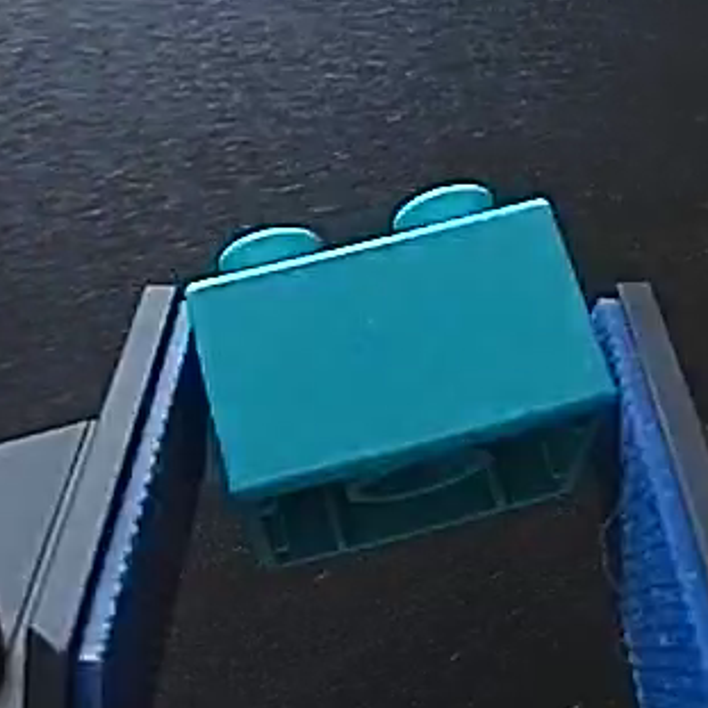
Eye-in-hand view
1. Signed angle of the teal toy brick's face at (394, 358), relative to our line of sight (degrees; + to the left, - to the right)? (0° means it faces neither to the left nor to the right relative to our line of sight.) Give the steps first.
Normal (right, down, forward): (-0.03, -0.32, -0.95)
Result: 0
